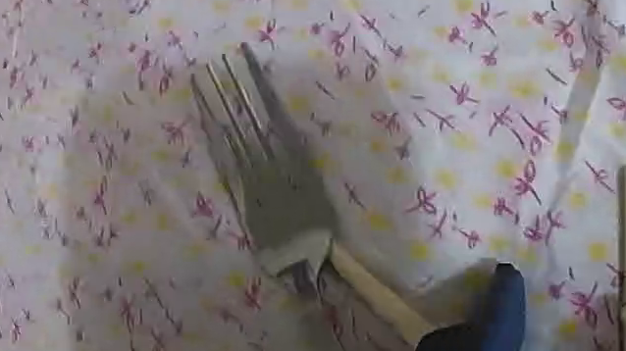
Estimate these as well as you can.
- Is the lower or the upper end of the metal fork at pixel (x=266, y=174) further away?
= Upper.
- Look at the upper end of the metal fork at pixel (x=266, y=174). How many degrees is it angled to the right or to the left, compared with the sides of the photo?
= 23° left.
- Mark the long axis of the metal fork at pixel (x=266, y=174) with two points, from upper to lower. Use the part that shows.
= (x=219, y=54) and (x=322, y=290)
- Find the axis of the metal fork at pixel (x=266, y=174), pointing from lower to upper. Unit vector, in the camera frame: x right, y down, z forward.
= x=-0.41, y=-0.83, z=0.37
